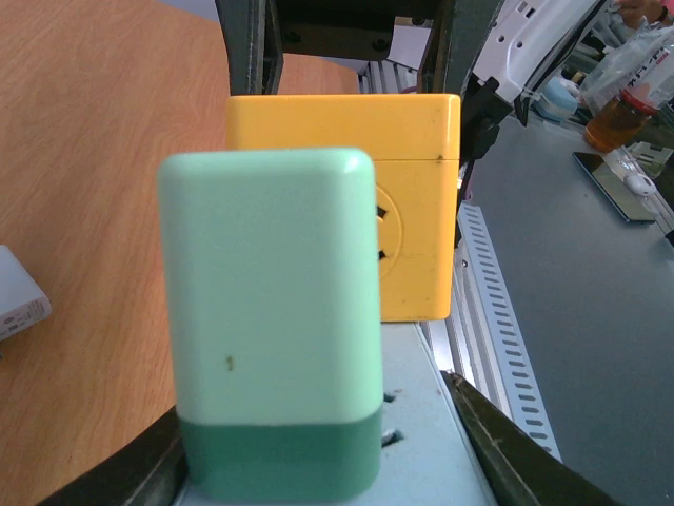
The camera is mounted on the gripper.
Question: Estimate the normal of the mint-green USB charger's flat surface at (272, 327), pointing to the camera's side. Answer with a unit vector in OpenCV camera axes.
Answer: (-0.02, 0.14, -0.99)

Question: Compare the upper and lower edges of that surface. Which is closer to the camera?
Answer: Upper.

